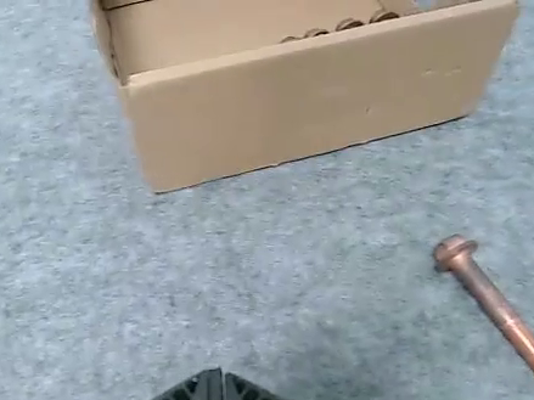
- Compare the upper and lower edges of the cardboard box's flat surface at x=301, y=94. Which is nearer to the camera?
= upper
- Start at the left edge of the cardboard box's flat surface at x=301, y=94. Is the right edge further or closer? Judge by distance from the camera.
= further
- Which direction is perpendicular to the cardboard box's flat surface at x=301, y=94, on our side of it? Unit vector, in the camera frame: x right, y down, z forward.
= x=0.31, y=0.71, z=-0.63
